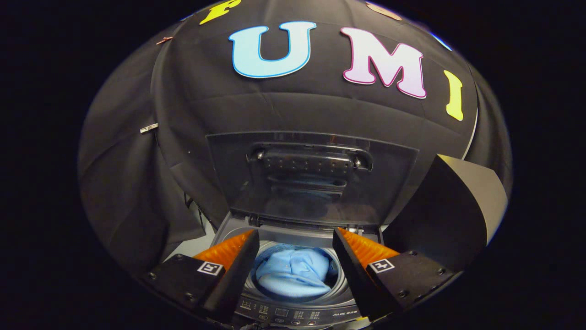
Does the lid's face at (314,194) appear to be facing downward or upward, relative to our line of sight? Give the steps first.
Normal (right, down, forward): (-0.12, 0.53, -0.84)
Result: Down
